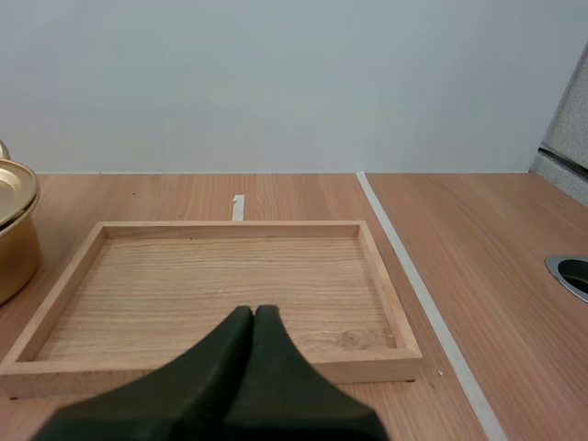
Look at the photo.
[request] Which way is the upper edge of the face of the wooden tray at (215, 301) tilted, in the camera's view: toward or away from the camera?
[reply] Away.
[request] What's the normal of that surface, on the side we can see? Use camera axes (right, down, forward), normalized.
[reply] x=0.04, y=-0.82, z=-0.56
